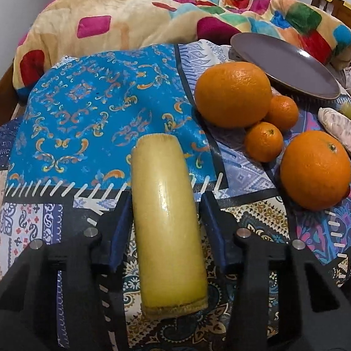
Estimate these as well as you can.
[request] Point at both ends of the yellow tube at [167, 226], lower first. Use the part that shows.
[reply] [176, 317] and [158, 133]
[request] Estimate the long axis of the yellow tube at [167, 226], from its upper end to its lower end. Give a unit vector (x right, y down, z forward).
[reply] (0.12, 0.89, -0.45)
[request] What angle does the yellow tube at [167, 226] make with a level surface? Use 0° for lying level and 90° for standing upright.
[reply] 1 deg
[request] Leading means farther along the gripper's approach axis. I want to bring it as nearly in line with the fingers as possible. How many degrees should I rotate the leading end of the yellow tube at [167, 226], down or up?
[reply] Turn it 39 deg down
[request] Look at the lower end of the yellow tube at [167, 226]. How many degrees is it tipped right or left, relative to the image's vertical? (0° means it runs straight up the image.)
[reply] 6 deg right
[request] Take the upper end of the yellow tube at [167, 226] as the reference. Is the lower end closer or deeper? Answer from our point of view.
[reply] Closer
